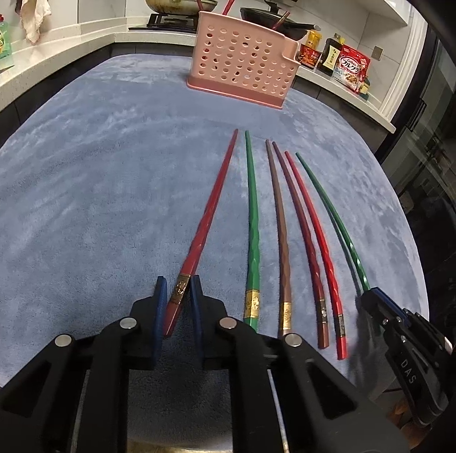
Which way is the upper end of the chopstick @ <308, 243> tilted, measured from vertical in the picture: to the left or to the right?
left
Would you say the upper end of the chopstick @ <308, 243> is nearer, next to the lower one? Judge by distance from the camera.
no
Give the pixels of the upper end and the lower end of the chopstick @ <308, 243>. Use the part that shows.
<273, 141> and <324, 348>
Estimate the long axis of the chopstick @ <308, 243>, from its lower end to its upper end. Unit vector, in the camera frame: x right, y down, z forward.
(-0.07, -0.83, 0.55)
